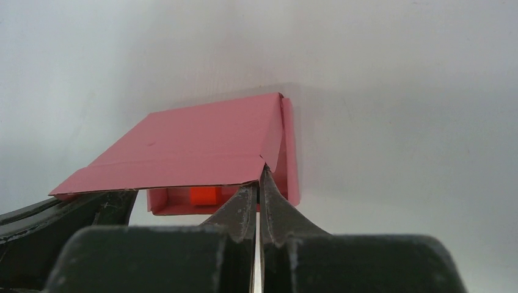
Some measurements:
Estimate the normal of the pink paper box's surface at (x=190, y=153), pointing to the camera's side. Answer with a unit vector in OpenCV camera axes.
x=-0.19, y=-0.87, z=-0.46
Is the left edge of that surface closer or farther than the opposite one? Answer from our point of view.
farther
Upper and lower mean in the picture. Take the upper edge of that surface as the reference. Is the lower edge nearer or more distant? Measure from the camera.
nearer
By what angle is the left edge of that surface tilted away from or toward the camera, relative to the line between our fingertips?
away by 11 degrees
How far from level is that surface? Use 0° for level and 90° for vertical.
56 degrees
